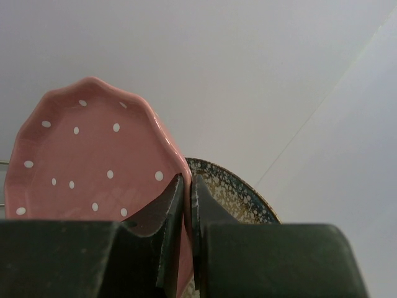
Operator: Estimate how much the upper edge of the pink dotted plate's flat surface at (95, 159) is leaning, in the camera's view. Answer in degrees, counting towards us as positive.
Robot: 0
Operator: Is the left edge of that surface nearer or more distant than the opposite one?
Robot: More distant.
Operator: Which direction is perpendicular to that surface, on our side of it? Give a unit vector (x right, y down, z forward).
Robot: (-0.44, -0.04, -0.90)
